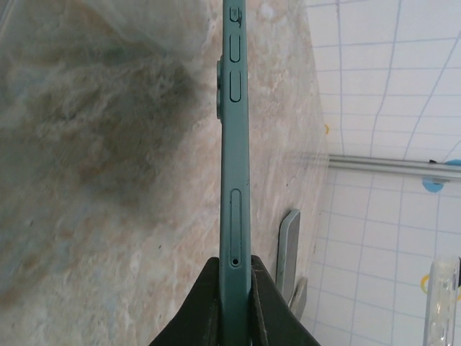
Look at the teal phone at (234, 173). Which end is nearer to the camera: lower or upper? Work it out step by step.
Ends: upper (232, 0); lower (235, 345)
Axis, lower to upper (right, down, forward): x=0.00, y=-0.96, z=0.29
Result: Lower.

